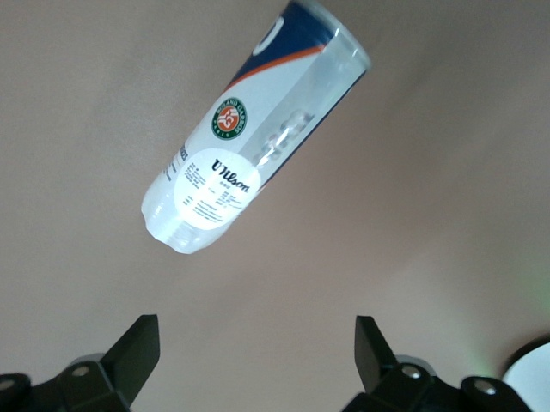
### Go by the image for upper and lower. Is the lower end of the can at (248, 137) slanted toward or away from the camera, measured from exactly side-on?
away from the camera

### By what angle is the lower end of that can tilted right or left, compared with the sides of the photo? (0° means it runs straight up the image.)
left by 39 degrees

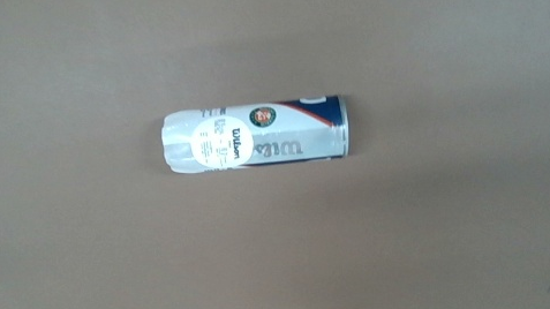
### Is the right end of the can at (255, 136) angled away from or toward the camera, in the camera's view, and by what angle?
toward the camera by 2 degrees

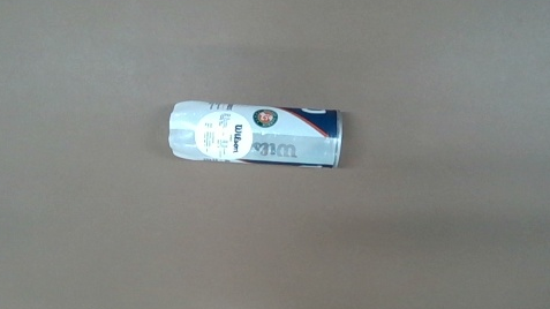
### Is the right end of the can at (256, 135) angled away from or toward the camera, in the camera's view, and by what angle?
toward the camera by 4 degrees

